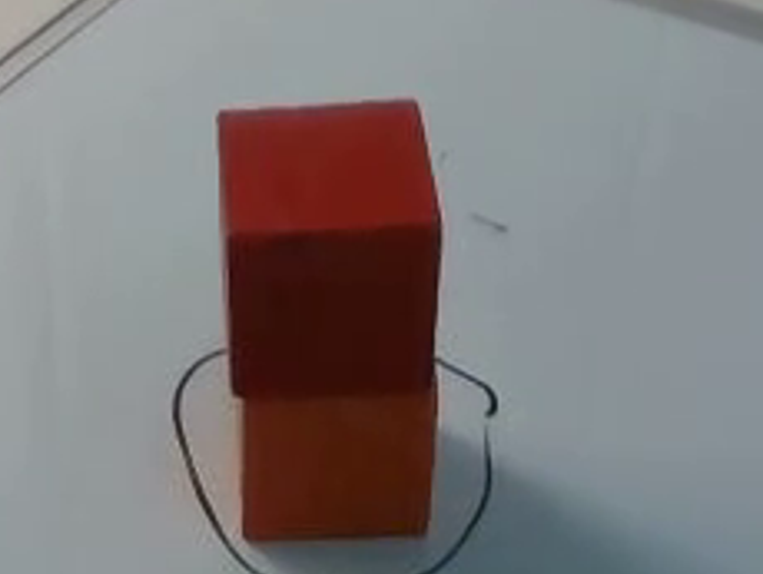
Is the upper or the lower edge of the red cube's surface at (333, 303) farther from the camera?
lower
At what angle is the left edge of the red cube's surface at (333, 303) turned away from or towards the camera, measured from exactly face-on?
towards by 2°
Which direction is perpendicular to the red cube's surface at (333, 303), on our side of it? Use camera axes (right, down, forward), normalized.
x=0.04, y=0.59, z=-0.80
